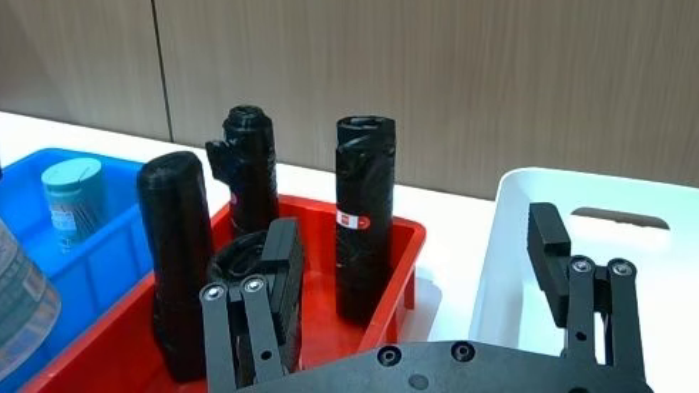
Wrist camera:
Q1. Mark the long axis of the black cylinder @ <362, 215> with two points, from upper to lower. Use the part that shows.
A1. <367, 116> and <357, 322>

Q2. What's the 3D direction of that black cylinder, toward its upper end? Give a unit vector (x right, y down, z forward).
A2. [0.03, -0.90, -0.43]

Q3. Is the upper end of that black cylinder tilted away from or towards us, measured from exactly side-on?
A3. towards

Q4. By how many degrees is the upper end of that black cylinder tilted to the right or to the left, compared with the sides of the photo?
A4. right by 3 deg

